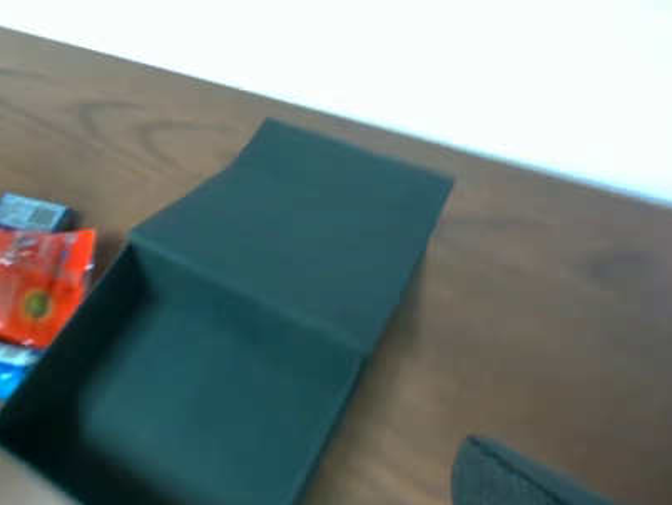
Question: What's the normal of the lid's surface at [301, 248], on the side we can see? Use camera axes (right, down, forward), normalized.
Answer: [0.29, -0.82, -0.50]

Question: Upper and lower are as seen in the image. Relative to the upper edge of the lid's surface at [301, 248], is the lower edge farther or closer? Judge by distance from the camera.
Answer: closer

